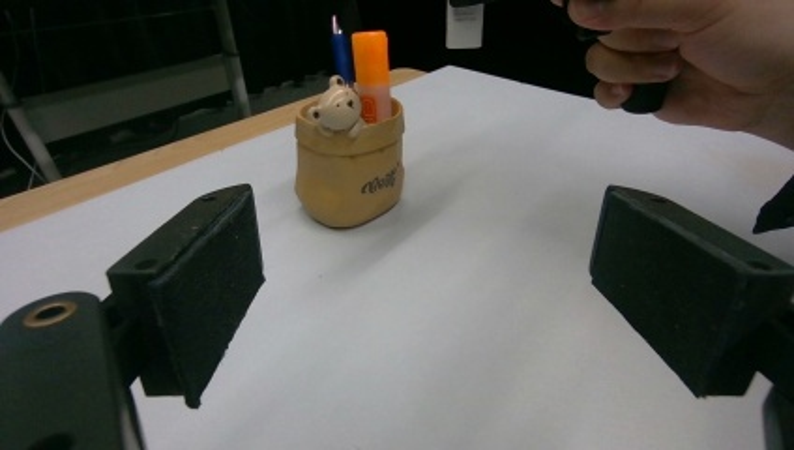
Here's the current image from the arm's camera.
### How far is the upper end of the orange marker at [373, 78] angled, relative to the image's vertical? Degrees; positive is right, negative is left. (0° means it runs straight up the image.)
-5

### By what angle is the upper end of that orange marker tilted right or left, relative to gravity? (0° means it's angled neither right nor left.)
Left by 4°

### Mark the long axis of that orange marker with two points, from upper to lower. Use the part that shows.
[369, 31] and [377, 122]

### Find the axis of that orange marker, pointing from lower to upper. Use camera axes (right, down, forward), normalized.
(-0.08, -0.93, -0.36)

